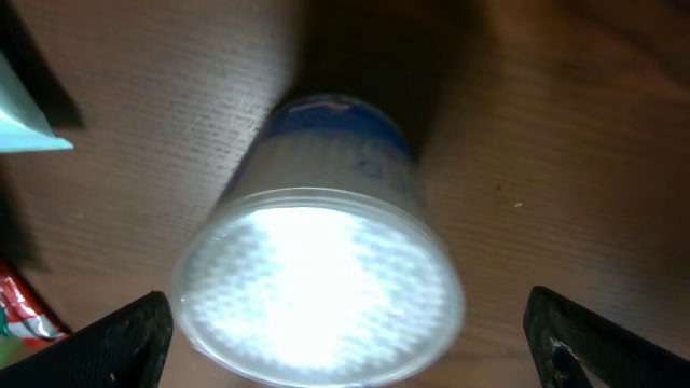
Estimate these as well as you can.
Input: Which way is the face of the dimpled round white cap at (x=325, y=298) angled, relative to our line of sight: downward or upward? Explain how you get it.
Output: Normal (right, down, forward): x=-0.02, y=0.43, z=-0.90
Result: Downward.
